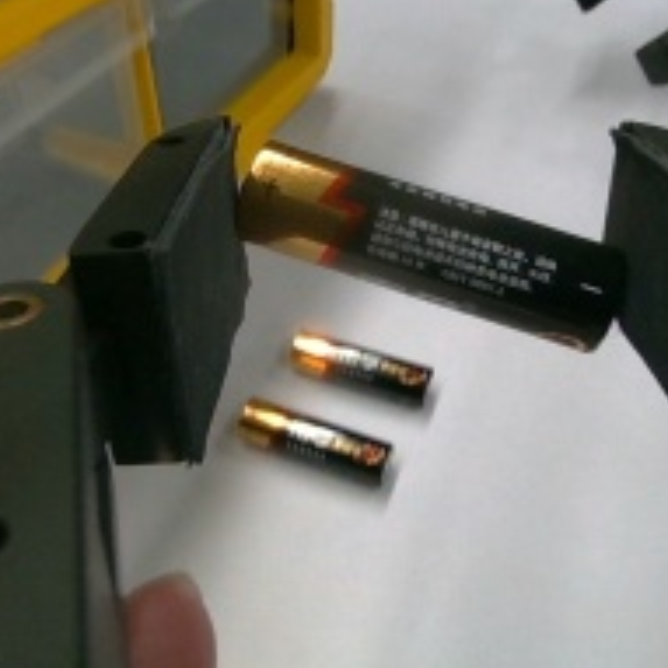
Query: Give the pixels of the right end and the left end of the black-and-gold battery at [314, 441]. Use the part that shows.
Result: [387, 466] and [241, 416]
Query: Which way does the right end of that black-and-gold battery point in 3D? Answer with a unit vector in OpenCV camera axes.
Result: [0.92, 0.28, -0.27]
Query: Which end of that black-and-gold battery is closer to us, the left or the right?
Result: Right.
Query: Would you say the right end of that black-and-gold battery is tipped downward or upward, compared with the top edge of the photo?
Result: Down.
